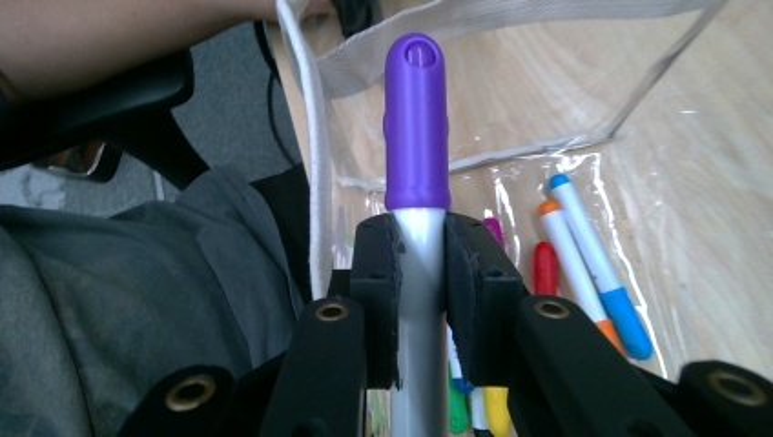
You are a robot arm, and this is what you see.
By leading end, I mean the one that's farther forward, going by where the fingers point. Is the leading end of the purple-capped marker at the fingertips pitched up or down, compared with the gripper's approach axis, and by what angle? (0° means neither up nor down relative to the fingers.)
up by 69°

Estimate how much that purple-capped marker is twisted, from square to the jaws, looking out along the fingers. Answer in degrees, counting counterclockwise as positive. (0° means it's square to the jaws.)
3

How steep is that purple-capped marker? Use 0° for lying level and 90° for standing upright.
11°

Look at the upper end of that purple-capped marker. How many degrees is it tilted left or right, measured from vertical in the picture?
left by 2°

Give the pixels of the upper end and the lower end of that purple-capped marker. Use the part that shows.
(412, 33) and (420, 210)

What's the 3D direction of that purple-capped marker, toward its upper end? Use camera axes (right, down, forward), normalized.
x=-0.04, y=-1.00, z=0.06

